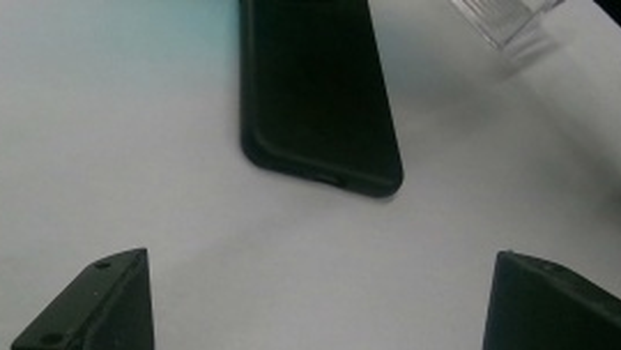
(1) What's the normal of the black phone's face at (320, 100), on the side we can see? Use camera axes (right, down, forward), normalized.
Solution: x=0.44, y=-0.58, z=-0.68
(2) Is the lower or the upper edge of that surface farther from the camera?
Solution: upper
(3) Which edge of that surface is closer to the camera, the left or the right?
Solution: left
